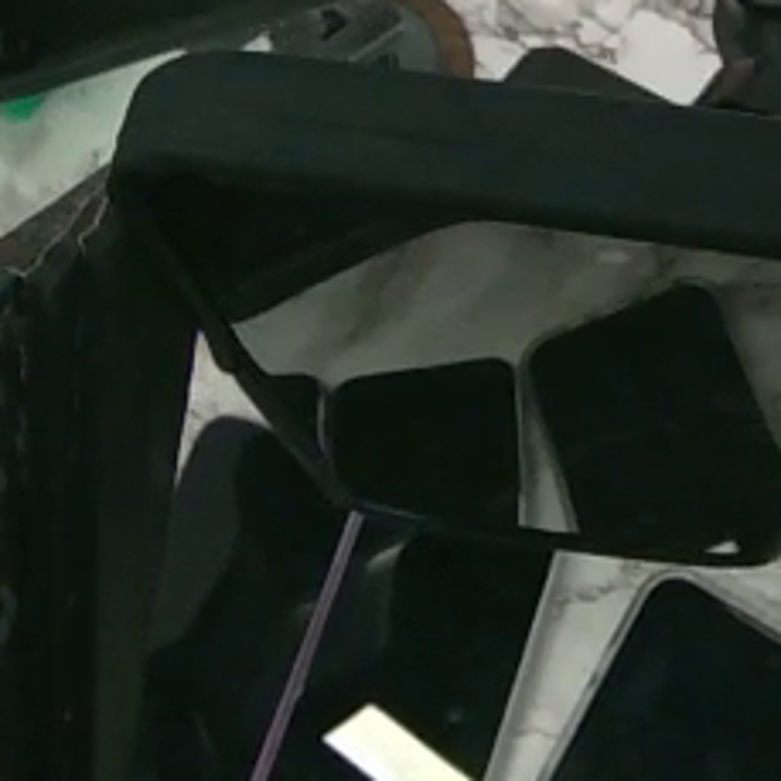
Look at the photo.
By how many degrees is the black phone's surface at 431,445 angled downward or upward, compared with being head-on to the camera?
67° downward
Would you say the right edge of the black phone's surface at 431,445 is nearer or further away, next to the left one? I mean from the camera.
nearer
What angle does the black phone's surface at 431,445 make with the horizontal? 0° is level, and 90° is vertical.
78°
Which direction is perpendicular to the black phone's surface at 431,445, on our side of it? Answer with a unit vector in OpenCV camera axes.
[-0.18, 0.89, -0.41]
